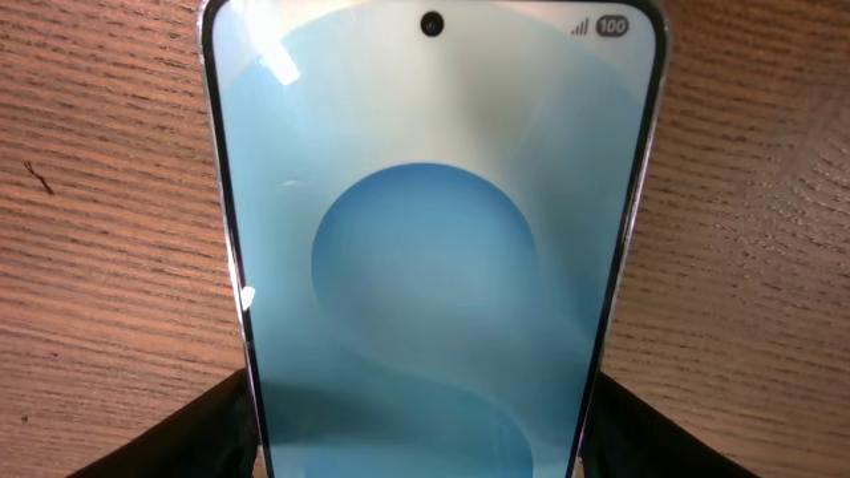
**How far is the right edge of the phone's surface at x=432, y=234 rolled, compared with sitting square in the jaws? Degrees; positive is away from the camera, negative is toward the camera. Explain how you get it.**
Normal (right, down, forward): (0.00, 0.36, -0.93)
Line between the fingertips: (1.00, 0.01, 0.00)
Result: 0

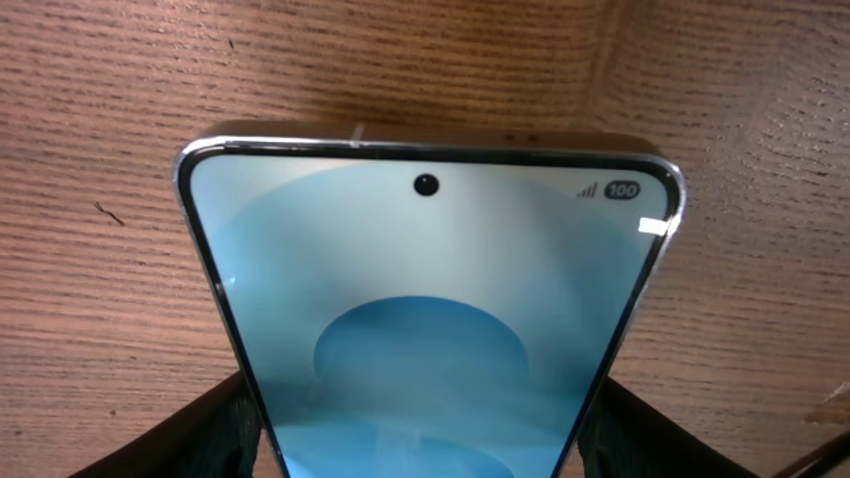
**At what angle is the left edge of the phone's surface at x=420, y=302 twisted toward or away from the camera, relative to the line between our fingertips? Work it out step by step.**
Normal (right, down, forward): (-0.02, 0.54, -0.84)
Line between the fingertips: (1.00, 0.01, 0.00)
Result: 1° away from the camera.

